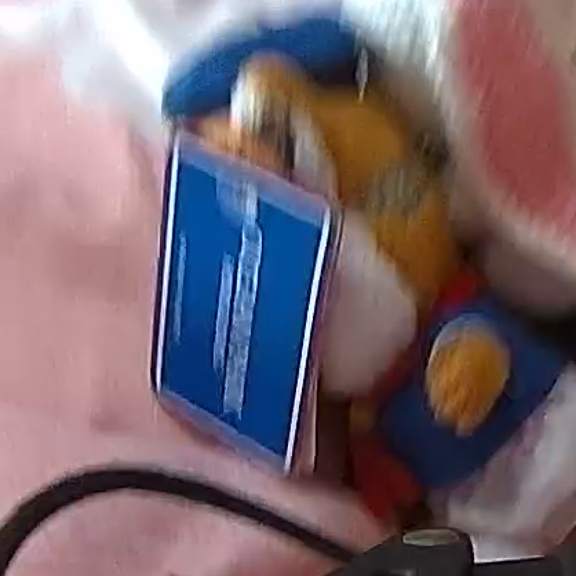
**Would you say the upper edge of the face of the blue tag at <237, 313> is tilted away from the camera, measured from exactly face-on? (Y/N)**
N

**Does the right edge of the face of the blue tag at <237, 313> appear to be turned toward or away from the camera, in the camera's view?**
Toward

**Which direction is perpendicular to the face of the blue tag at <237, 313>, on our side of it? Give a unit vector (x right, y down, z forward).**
[-0.53, 0.11, -0.84]

